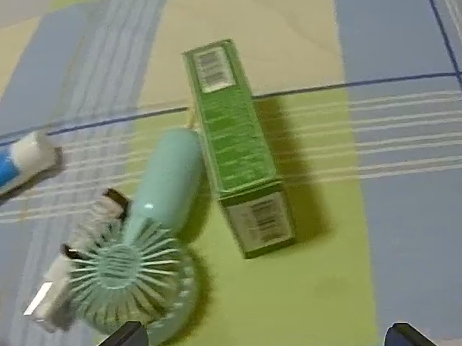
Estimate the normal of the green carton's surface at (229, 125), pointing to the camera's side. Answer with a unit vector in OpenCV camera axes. [-0.25, -0.60, -0.76]
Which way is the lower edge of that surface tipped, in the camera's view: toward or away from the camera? toward the camera
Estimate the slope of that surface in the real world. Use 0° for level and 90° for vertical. 2 degrees
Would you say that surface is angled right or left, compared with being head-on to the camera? left
